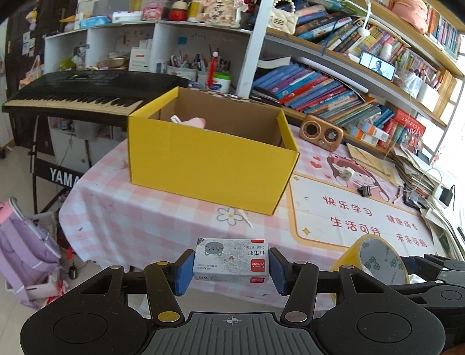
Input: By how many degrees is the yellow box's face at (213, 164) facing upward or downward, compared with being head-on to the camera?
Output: down by 31°
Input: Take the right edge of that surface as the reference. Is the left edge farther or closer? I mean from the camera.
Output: farther
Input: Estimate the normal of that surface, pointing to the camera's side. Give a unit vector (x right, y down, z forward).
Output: [-0.10, 0.56, -0.82]
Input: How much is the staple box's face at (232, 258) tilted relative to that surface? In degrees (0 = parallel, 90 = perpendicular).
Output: 82°
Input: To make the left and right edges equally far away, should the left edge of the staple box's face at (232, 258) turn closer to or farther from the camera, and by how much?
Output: turn it closer to the camera by 1°
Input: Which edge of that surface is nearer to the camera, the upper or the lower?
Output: lower
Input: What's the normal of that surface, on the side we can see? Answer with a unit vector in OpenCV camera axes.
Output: [-0.01, -0.75, -0.66]
